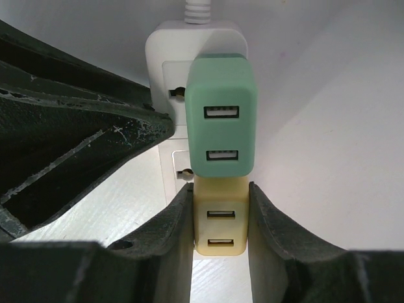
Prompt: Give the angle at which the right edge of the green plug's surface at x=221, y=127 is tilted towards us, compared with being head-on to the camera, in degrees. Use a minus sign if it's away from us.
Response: 0

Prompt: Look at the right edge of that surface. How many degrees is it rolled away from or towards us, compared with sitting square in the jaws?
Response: 0°

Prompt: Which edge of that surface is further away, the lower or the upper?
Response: The lower edge

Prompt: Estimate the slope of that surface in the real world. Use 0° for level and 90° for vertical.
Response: 3°

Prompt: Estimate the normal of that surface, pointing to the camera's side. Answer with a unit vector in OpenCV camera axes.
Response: [-0.06, 0.49, -0.87]

